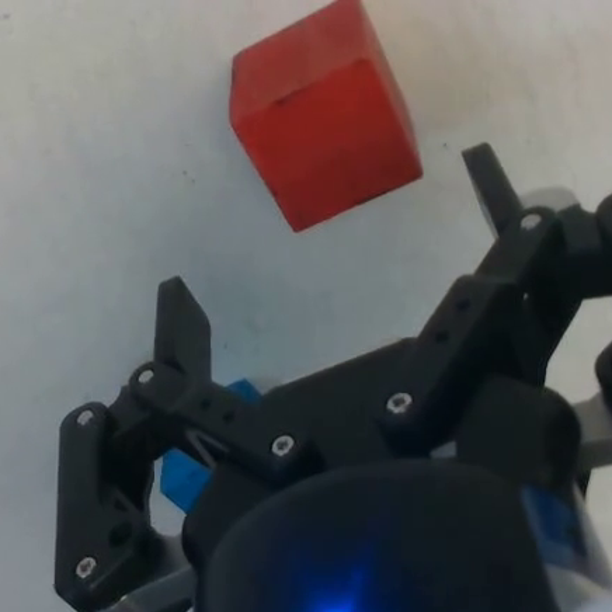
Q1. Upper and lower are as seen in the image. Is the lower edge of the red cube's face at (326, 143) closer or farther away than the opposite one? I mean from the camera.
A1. Farther away

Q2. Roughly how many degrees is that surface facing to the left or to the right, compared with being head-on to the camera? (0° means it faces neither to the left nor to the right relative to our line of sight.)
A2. Right by 3 deg

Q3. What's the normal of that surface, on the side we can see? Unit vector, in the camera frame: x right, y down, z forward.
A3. x=0.02, y=0.63, z=-0.78

